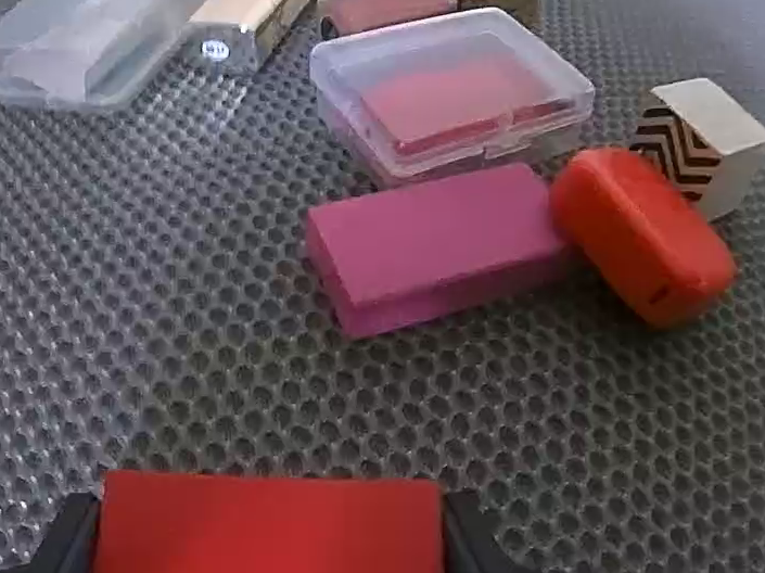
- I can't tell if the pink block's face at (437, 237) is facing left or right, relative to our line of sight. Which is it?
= Right
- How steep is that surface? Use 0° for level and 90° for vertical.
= 5°
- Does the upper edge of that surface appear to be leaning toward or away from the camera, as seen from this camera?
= Away
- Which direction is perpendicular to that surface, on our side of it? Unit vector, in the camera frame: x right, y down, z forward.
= (0.15, -0.55, -0.82)
